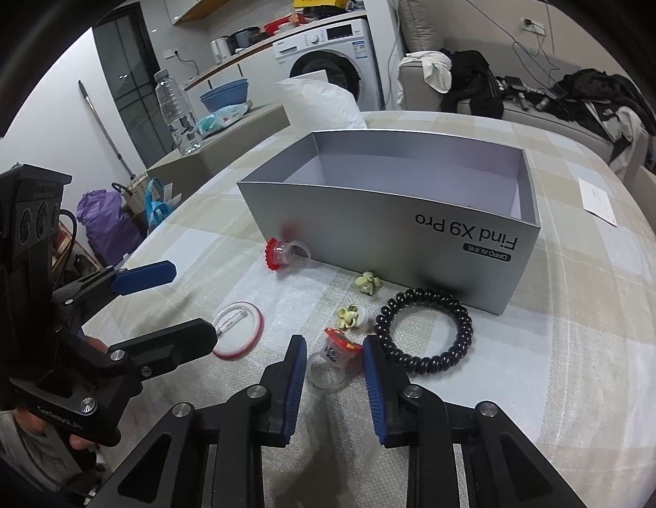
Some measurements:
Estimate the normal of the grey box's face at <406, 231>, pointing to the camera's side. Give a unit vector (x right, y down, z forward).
(-0.52, 0.66, -0.54)
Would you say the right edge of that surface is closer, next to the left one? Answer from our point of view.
yes
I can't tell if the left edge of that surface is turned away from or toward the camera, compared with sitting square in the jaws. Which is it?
away from the camera
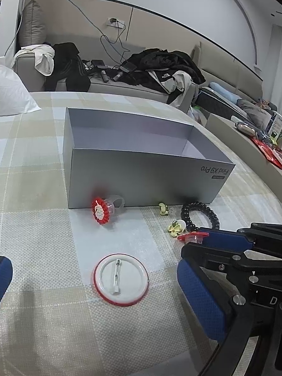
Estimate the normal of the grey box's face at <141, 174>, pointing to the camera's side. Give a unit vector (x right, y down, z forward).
(0.34, 0.66, -0.67)
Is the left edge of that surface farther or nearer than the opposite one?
nearer
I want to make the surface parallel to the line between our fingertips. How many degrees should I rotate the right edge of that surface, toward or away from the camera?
turn it toward the camera by 10 degrees
